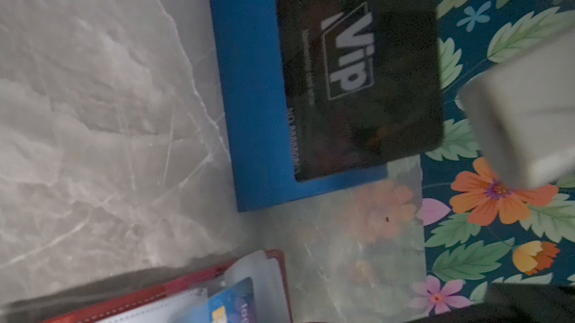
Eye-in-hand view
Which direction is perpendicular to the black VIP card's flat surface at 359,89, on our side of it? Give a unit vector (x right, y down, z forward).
(0.16, -0.13, -0.98)
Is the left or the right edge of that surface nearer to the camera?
Left.
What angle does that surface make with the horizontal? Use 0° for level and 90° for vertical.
59 degrees.
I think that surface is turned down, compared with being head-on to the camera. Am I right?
Nope.
